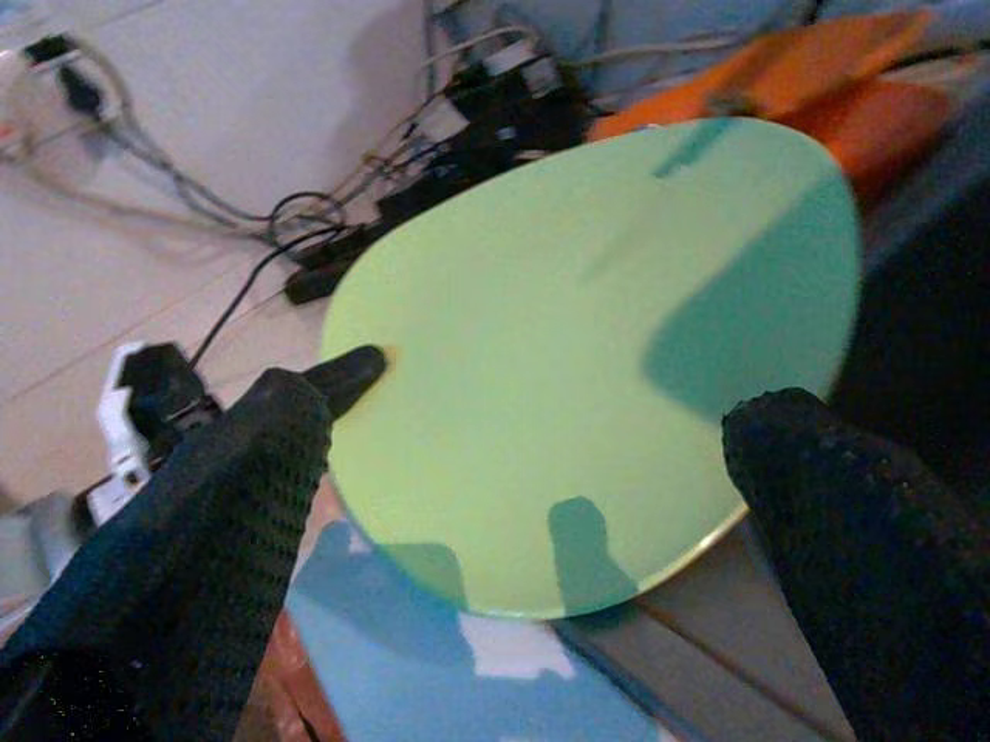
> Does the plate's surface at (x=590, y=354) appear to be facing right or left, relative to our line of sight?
left
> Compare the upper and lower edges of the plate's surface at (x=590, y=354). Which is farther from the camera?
upper
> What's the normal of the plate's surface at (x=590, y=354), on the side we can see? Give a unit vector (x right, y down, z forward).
(-0.50, -0.55, -0.67)
